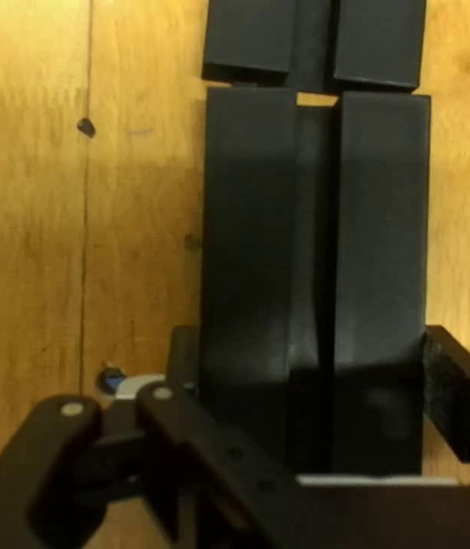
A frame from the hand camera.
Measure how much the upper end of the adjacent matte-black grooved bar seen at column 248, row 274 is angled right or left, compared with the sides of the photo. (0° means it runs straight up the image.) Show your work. Ends: upper column 255, row 87; lower column 241, row 460
Result: right by 2 degrees
